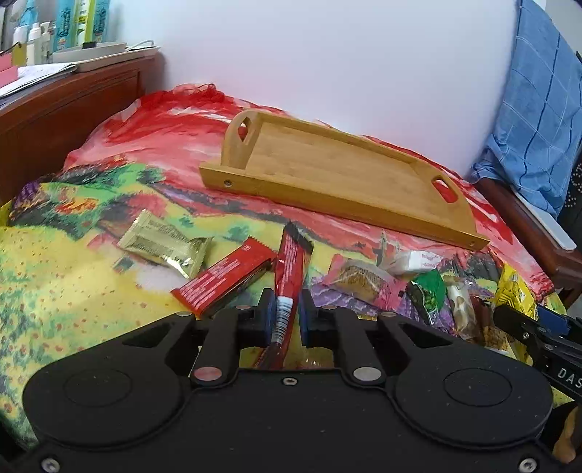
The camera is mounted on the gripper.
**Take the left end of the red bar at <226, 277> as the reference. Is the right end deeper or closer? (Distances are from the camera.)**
deeper

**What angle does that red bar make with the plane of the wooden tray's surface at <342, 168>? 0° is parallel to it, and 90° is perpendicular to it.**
6 degrees

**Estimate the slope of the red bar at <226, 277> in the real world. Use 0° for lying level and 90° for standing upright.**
2 degrees

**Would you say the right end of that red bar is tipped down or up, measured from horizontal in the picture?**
up

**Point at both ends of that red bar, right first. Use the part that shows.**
<269, 243> and <184, 311>

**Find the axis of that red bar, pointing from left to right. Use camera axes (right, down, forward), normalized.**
[0.58, -0.49, 0.66]

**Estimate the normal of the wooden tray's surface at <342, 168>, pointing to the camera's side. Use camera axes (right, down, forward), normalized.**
[0.25, -0.75, -0.61]

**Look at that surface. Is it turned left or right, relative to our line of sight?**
right

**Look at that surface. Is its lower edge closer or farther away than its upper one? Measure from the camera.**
closer

